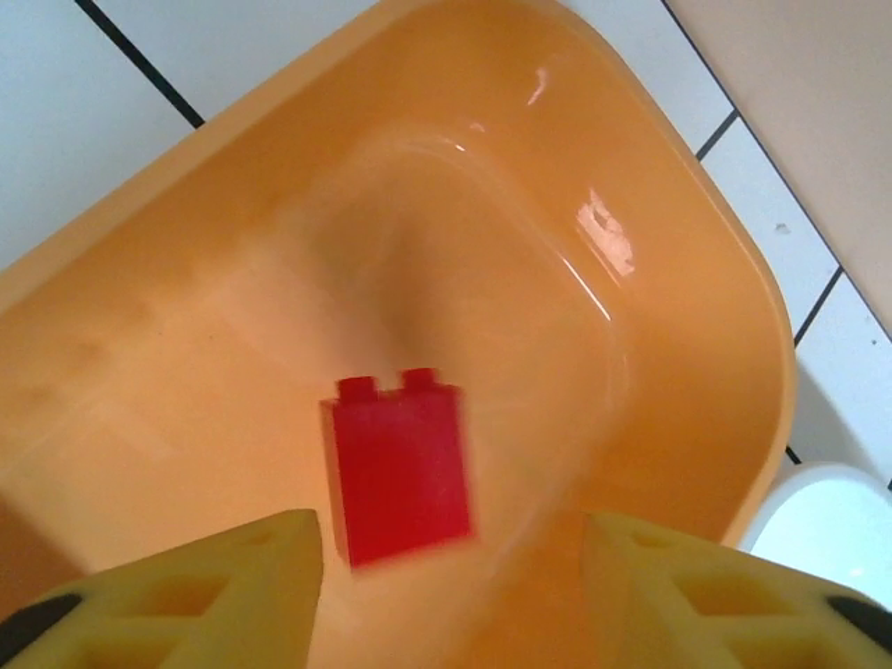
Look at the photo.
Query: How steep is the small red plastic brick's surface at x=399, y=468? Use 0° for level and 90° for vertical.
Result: 7°
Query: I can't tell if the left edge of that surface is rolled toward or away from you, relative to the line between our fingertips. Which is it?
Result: Toward me
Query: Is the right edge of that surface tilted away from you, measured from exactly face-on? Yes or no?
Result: Yes
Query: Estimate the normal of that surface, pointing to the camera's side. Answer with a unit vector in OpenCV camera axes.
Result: [0.30, -0.03, -0.95]
